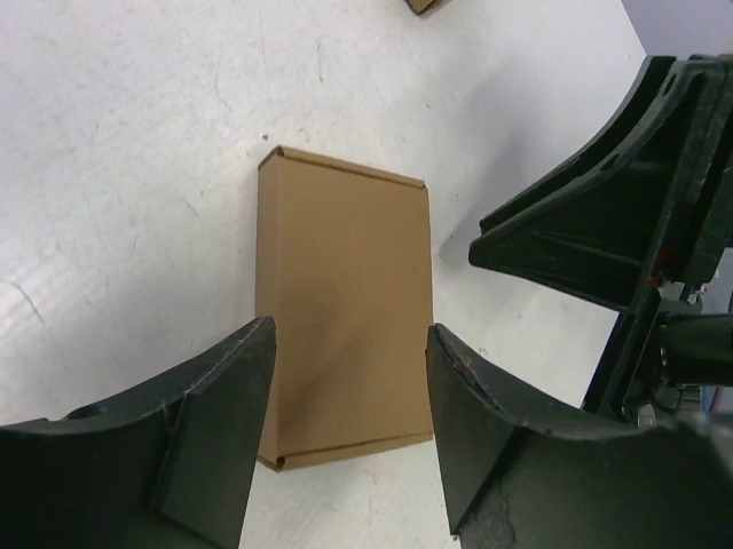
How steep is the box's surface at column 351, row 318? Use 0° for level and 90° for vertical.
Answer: 2°
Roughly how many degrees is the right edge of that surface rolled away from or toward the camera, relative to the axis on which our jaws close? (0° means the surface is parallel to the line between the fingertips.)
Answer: 34° away
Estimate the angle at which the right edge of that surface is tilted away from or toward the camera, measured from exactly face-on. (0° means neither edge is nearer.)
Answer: 32° away
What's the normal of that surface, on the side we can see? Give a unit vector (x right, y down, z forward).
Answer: x=0.56, y=-0.15, z=-0.82
